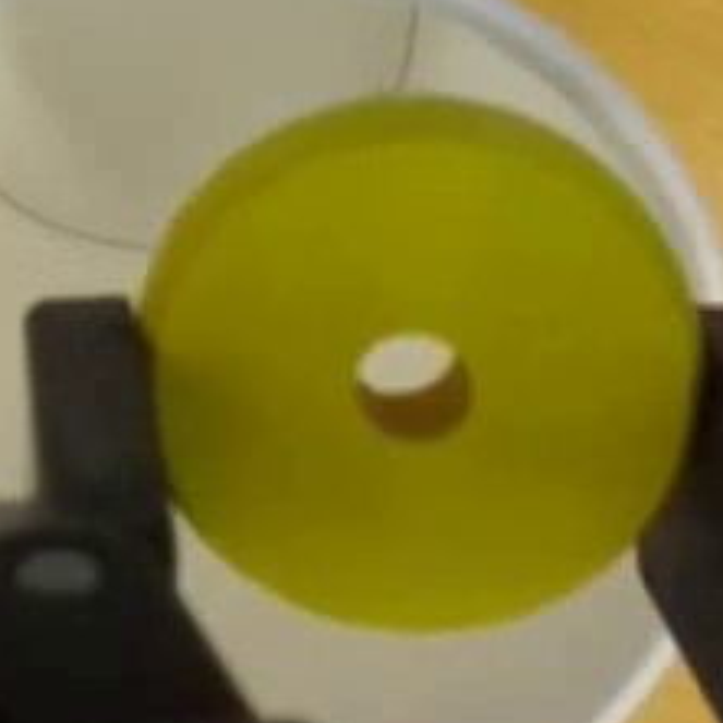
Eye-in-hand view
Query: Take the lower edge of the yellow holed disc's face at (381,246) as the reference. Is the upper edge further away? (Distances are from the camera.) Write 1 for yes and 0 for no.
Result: 0
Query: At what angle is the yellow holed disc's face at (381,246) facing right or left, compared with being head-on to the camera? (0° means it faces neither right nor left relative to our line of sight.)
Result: 4 degrees right
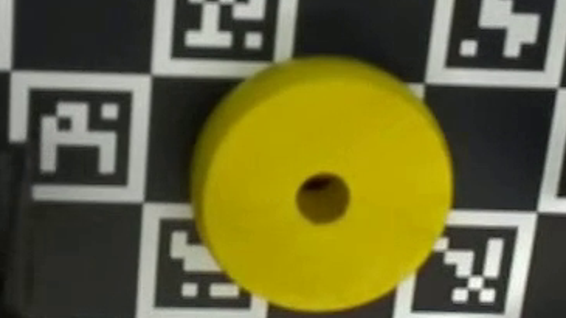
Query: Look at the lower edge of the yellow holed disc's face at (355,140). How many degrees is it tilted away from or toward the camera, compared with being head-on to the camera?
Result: 23 degrees away
